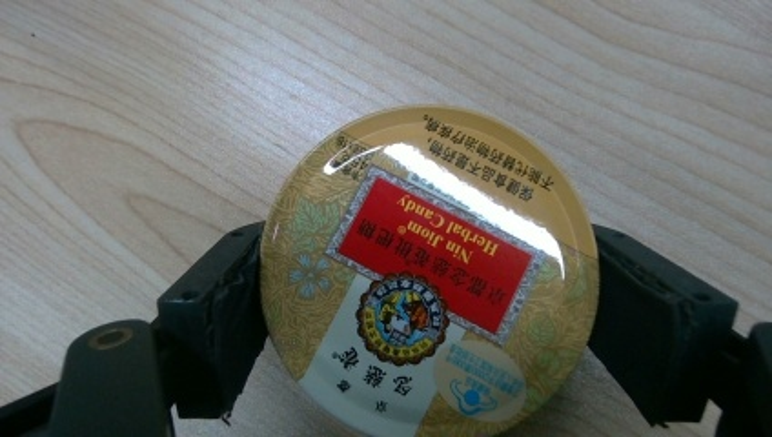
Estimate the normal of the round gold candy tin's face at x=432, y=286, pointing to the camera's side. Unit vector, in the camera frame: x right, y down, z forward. [-0.03, -0.07, -1.00]
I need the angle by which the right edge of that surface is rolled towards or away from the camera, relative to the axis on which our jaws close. 2° towards the camera.
